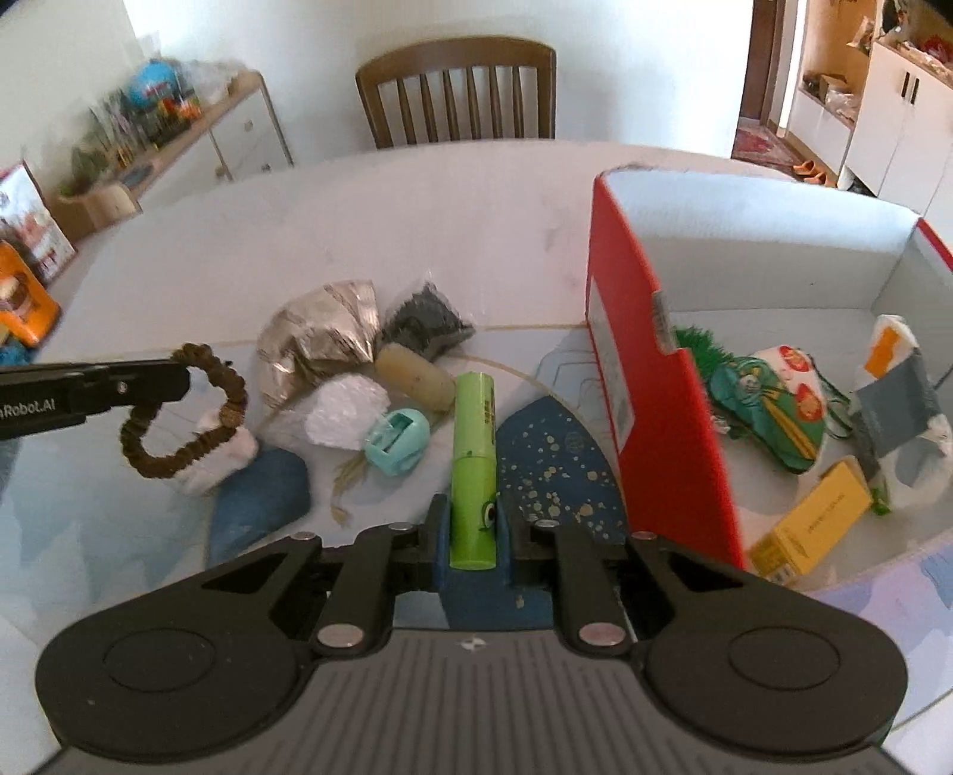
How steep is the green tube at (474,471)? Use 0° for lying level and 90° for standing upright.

8°

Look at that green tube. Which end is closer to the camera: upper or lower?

lower

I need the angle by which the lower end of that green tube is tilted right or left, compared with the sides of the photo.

1° left

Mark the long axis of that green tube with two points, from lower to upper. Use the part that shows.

(472,571) and (475,371)

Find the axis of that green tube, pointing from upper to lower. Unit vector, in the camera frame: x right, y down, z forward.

x=-0.01, y=0.74, z=-0.68

